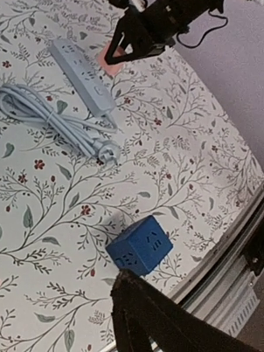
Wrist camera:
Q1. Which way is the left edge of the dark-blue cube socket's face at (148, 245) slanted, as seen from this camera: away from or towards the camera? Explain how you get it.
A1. Normal (right, down, forward): x=0.53, y=-0.40, z=-0.74
Result: towards

